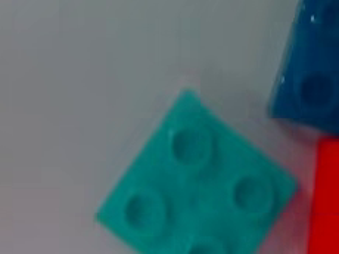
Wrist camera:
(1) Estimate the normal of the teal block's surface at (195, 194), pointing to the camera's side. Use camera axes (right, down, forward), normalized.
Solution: [-0.02, -0.02, -1.00]
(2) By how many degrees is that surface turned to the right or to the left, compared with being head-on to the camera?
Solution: 0 degrees.
